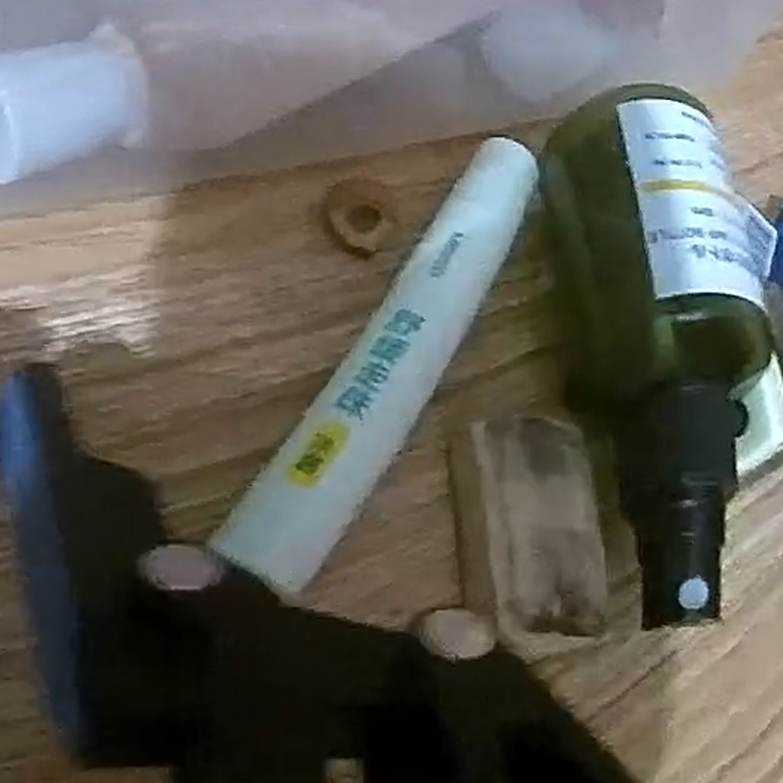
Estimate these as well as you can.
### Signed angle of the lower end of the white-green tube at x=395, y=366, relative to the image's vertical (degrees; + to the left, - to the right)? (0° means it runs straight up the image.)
32

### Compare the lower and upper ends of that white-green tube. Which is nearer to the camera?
lower

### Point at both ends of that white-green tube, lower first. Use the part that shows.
x=248, y=575 and x=519, y=144

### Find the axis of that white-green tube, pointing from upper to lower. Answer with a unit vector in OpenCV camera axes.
x=-0.44, y=0.68, z=-0.59

